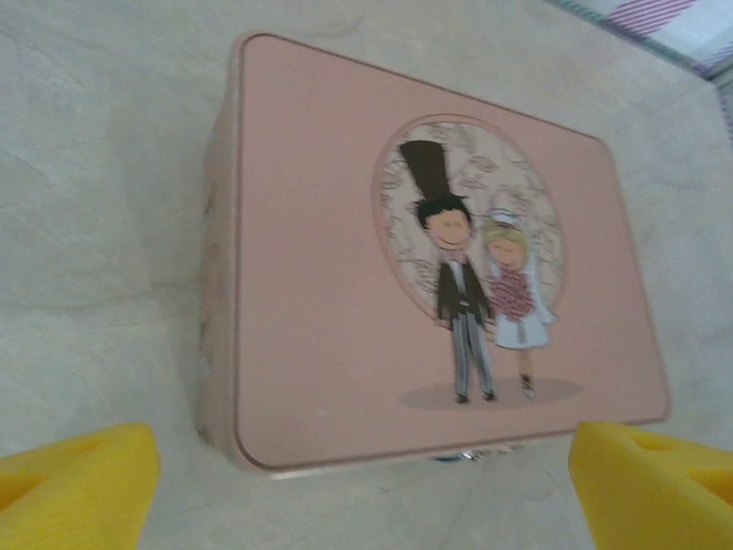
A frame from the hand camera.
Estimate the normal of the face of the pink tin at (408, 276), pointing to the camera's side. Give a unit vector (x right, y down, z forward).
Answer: [0.46, -0.27, -0.85]
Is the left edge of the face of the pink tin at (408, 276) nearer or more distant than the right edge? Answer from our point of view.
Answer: nearer
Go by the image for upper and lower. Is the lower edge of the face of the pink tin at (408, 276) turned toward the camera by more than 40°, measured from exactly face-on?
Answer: no
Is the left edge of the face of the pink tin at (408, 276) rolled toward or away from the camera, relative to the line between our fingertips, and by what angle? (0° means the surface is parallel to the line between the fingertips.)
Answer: 27° toward
